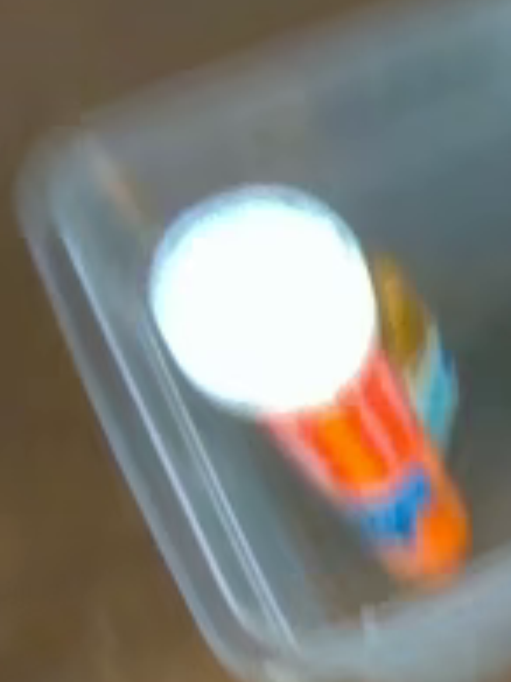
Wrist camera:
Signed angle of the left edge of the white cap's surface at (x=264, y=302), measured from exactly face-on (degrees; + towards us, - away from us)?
-15
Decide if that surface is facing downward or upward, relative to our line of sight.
Up
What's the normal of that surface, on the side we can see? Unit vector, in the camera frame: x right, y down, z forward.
x=-0.24, y=-0.36, z=-0.90
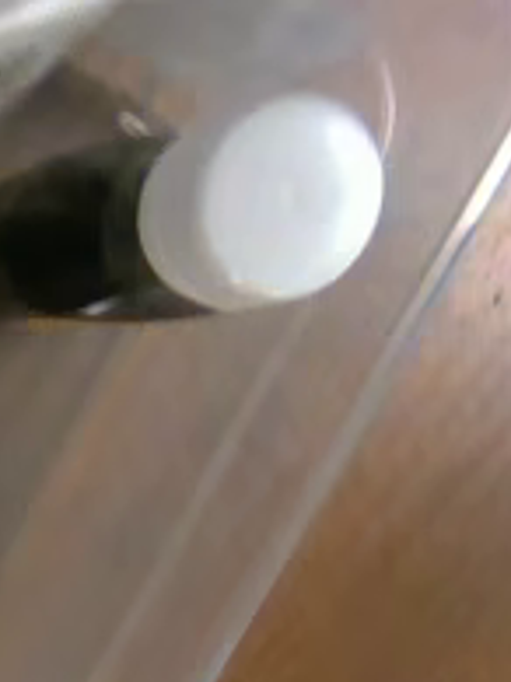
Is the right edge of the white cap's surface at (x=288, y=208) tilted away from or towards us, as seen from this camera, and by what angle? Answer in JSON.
{"direction": "away", "degrees": 29}
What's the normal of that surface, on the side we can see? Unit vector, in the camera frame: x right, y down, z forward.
x=0.46, y=0.10, z=-0.88
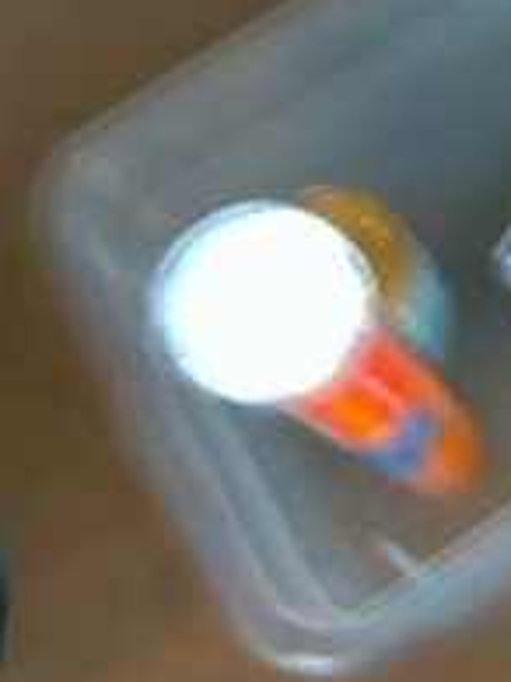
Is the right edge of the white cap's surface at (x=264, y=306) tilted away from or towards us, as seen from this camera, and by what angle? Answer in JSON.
{"direction": "towards", "degrees": 16}
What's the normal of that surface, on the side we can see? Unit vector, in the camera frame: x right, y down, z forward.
x=-0.27, y=-0.17, z=-0.95
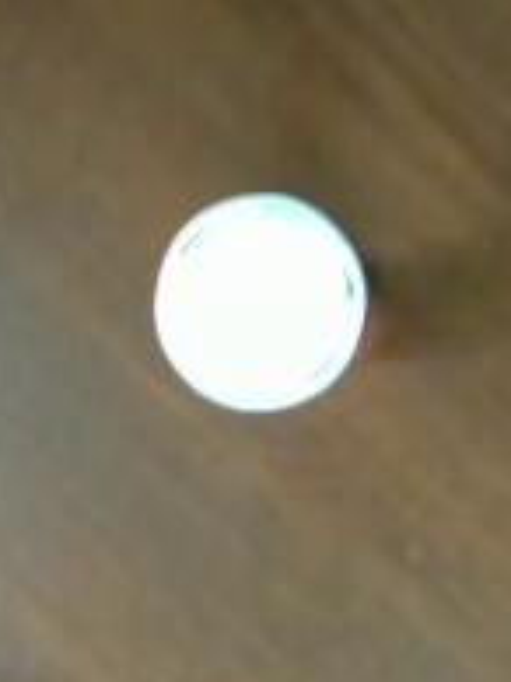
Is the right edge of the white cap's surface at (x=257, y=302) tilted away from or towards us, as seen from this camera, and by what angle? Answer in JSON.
{"direction": "towards", "degrees": 10}
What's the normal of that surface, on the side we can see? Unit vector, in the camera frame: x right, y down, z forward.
x=-0.18, y=-0.01, z=-0.98
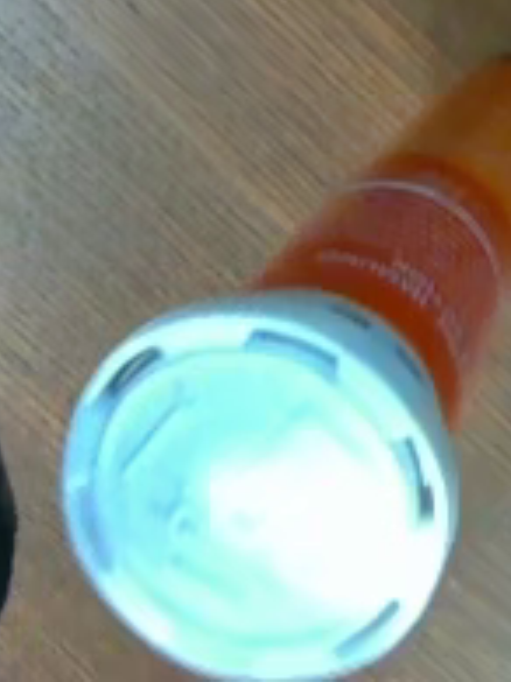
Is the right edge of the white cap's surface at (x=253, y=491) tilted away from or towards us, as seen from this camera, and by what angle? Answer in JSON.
{"direction": "towards", "degrees": 23}
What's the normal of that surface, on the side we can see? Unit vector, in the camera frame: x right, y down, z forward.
x=-0.35, y=0.40, z=-0.85
